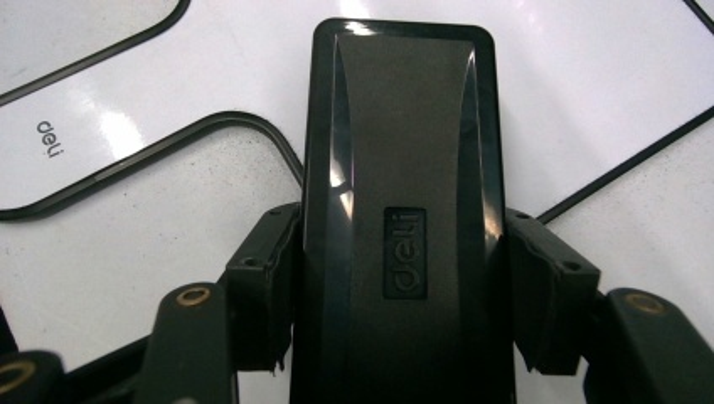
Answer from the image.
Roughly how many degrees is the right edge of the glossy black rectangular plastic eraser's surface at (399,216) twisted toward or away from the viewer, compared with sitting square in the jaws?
toward by 1°

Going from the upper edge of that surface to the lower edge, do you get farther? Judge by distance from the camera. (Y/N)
N

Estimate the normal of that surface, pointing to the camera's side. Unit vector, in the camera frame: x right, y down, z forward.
(0.00, -0.18, -0.98)

